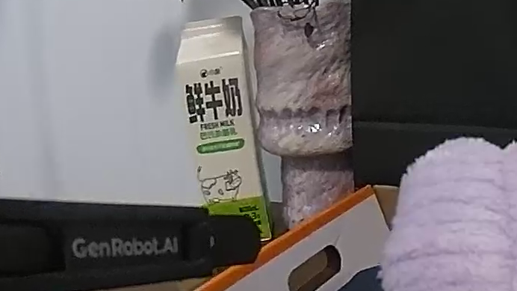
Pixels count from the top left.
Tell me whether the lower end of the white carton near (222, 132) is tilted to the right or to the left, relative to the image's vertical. right
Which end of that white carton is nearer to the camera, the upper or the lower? upper
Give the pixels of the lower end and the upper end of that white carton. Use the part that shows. (247, 243) and (204, 20)
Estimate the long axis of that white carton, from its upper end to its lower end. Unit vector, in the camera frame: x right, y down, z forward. (0.20, 0.97, 0.17)
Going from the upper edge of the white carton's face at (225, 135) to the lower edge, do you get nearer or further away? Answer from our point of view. further away
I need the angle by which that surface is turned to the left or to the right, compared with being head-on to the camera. 8° left
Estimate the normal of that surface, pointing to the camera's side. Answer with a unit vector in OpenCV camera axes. (-0.07, 0.20, -0.98)
